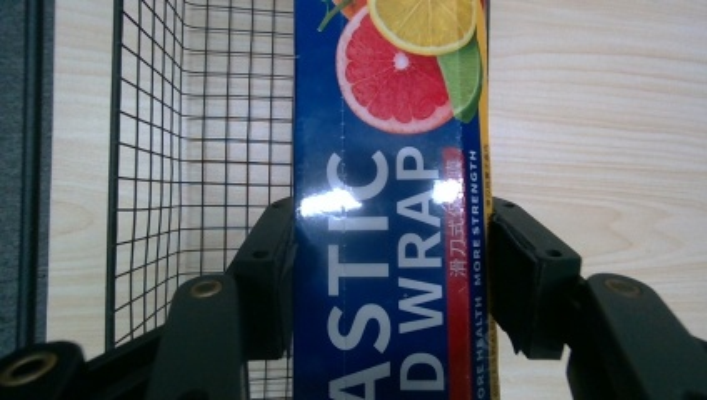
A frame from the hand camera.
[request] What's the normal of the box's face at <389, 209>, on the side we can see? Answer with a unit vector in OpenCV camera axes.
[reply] [-0.01, -0.11, -0.99]
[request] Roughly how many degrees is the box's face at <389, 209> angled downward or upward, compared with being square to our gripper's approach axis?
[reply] Up by 24°.
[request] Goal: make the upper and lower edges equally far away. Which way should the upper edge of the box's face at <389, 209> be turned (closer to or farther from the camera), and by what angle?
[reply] Turn it closer to the camera by 5°.
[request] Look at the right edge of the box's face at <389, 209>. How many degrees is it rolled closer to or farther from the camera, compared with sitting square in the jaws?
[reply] 0°.
